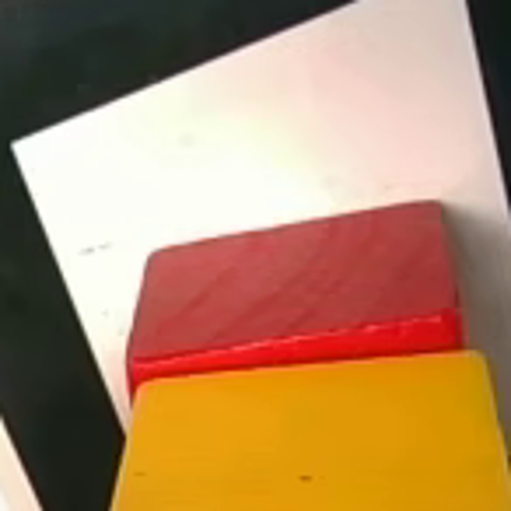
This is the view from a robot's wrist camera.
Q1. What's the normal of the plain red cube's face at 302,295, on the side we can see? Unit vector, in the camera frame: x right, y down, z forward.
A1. (-0.16, -0.92, -0.36)

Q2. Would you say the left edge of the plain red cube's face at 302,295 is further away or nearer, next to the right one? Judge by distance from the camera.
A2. further away

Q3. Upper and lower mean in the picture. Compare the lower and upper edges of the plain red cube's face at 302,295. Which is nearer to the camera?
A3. lower

